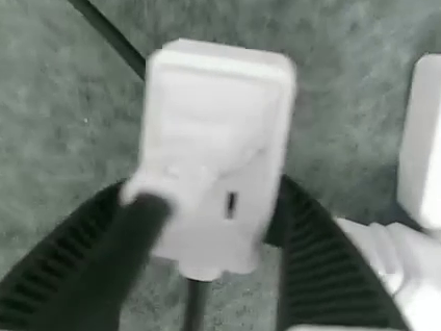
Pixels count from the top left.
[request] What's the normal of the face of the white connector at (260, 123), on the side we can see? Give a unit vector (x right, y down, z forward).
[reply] [-0.04, 0.37, -0.93]
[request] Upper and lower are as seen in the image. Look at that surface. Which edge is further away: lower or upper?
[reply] lower
